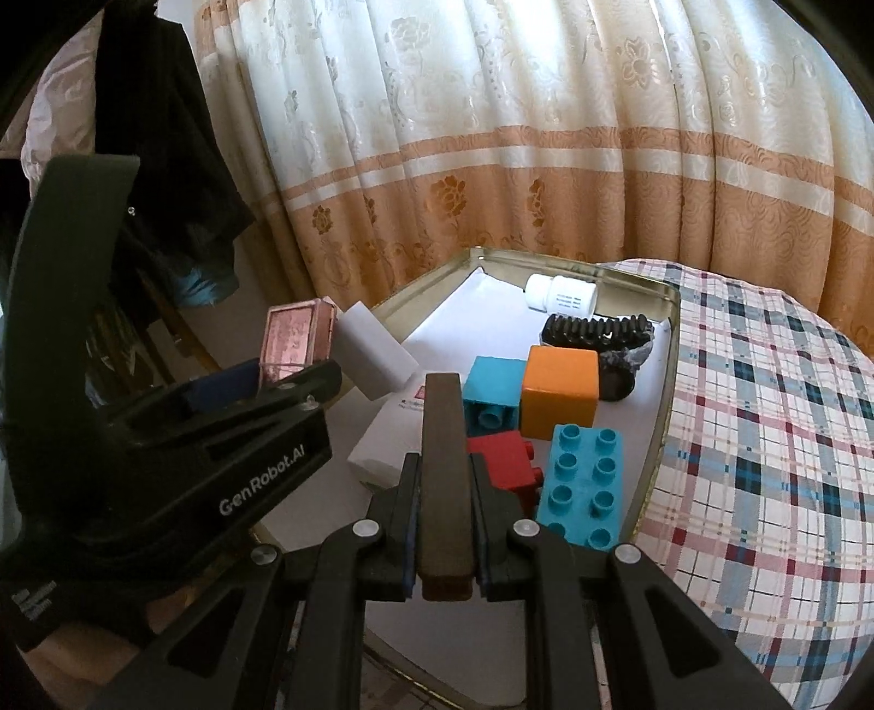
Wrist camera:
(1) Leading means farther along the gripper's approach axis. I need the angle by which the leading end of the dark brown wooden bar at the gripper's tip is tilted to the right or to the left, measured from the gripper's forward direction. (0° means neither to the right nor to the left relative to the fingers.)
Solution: 2° to the left
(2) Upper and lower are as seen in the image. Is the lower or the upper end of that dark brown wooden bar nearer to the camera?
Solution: the lower end
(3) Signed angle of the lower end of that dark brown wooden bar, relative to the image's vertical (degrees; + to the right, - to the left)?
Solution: 2
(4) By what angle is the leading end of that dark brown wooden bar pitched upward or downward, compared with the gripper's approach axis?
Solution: 21° upward
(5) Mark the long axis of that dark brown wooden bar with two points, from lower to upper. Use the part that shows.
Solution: [449, 601] and [440, 373]
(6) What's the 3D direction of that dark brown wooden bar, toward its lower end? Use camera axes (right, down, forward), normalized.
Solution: x=0.02, y=0.54, z=-0.84
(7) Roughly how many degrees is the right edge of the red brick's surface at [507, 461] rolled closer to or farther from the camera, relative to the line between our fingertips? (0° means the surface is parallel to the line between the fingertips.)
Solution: 8° closer to the camera
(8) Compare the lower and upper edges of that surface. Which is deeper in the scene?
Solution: the upper edge
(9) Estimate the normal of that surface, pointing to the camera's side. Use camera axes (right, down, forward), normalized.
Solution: x=-0.14, y=-0.81, z=-0.57
